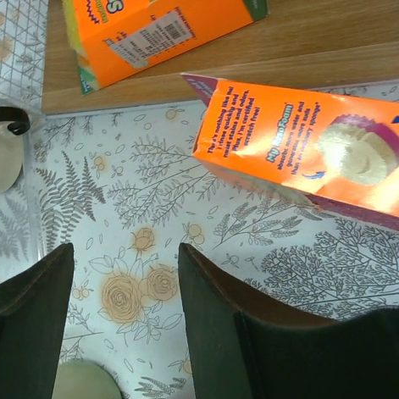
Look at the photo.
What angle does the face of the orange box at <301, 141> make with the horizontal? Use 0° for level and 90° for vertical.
2°

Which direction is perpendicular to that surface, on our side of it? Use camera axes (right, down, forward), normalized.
(-0.25, -0.06, -0.97)

